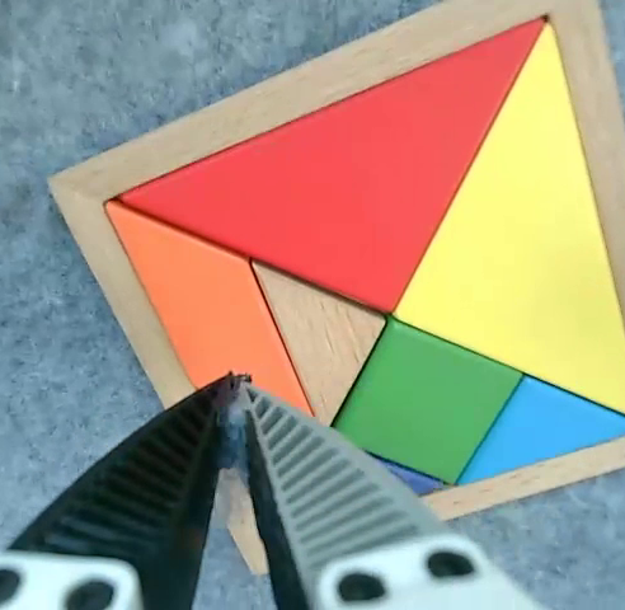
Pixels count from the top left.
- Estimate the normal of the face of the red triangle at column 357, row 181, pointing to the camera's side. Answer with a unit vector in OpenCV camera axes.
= (0.02, 0.27, -0.96)
